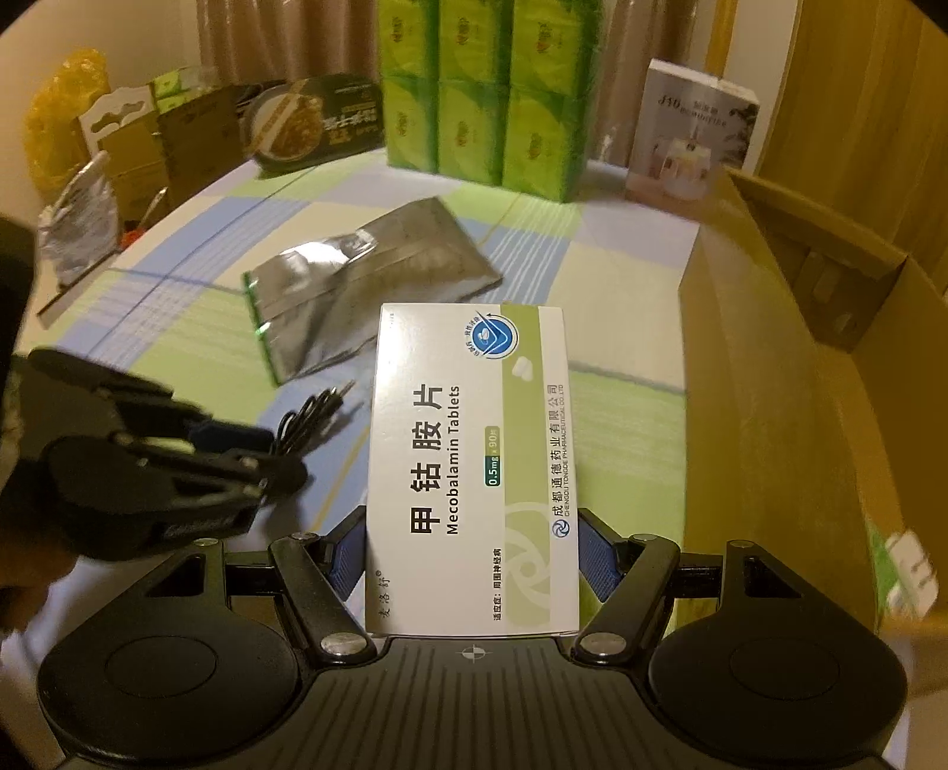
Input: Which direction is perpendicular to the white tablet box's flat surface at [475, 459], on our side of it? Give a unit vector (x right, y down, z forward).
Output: [0.04, -0.37, -0.93]
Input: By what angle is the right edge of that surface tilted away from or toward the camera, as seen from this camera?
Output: away from the camera by 3°
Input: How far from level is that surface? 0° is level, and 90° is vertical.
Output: 20°
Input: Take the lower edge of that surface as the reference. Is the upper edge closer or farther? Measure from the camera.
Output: farther
